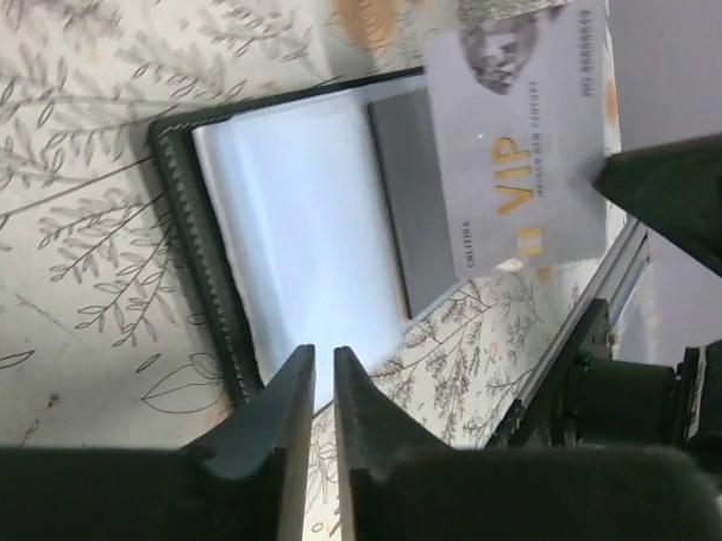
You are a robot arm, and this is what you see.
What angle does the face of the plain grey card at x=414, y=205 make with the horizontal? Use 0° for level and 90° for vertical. 1 degree
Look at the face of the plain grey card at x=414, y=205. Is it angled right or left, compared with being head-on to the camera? right
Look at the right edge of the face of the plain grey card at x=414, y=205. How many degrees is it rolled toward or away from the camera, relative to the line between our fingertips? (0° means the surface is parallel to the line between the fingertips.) 49 degrees away
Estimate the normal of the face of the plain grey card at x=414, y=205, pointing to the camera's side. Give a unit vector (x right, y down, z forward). x=0.79, y=0.00, z=-0.61
